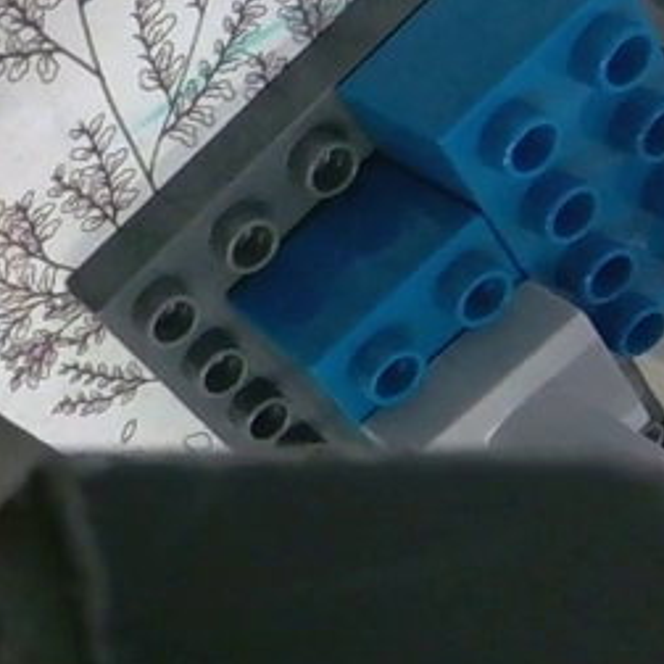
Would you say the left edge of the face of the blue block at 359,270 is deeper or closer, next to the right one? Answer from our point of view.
Deeper.
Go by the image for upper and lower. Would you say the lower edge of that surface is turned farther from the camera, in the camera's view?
No.
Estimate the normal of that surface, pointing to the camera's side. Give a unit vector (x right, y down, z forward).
(-0.35, -0.45, -0.82)
